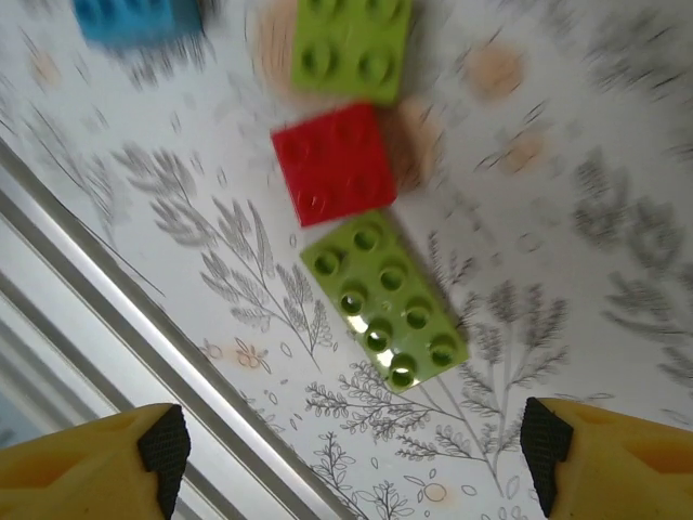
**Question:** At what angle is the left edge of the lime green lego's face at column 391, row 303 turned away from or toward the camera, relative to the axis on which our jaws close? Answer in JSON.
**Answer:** {"direction": "away", "degrees": 6}

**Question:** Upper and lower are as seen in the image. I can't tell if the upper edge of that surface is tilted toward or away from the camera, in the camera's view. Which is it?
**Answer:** Toward.

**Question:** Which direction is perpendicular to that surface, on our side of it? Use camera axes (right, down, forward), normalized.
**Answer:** x=-0.11, y=0.25, z=-0.96

